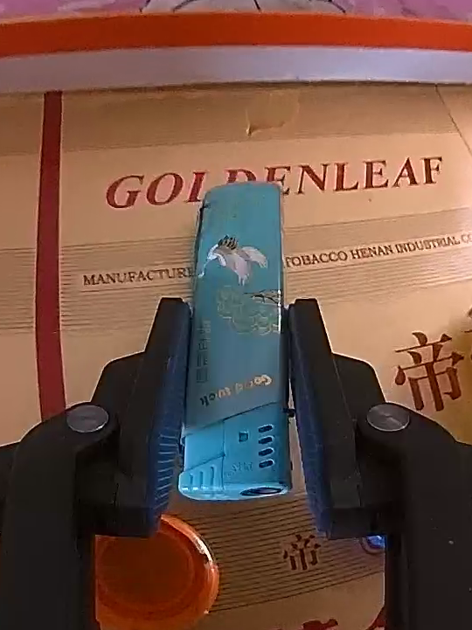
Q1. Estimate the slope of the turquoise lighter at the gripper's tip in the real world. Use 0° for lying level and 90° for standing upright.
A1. 3°

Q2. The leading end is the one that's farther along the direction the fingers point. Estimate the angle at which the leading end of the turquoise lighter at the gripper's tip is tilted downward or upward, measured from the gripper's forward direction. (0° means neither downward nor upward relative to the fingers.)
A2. Upward by 41°

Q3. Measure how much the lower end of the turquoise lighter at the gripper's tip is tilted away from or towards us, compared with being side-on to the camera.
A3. Towards us by 17°

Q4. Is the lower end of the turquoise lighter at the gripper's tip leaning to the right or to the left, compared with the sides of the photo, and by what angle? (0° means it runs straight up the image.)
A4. 0°

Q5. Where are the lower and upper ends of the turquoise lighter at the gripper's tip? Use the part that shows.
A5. (238, 501) and (236, 180)

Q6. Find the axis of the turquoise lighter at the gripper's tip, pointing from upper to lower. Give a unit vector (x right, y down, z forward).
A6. [0.01, 0.95, -0.31]

